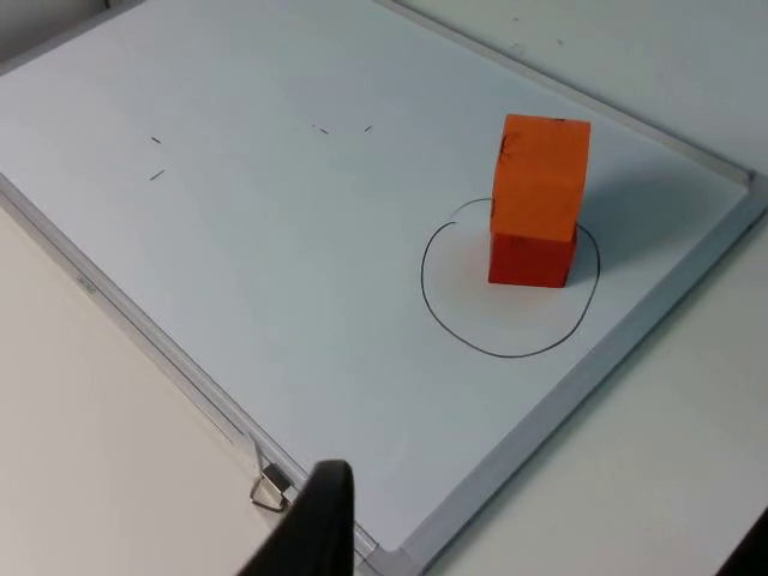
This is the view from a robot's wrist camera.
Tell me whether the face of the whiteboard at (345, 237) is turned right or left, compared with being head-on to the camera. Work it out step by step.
Normal (right, down, forward): x=-0.09, y=-0.62, z=-0.78
Result: Left

